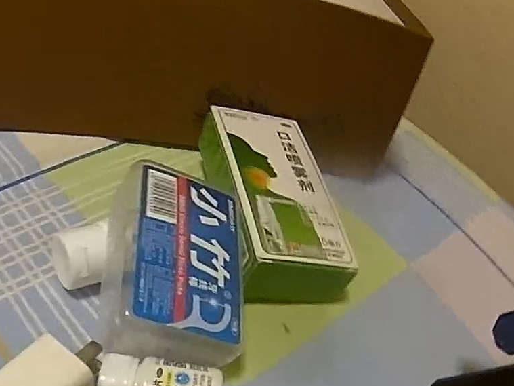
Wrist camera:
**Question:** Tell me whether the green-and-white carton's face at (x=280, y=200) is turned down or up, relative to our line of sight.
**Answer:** Up.

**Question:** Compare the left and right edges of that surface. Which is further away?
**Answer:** Right.

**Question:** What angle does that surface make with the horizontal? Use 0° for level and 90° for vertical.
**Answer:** 7 degrees.

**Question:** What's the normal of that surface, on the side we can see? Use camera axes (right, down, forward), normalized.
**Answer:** (0.35, -0.70, -0.62)

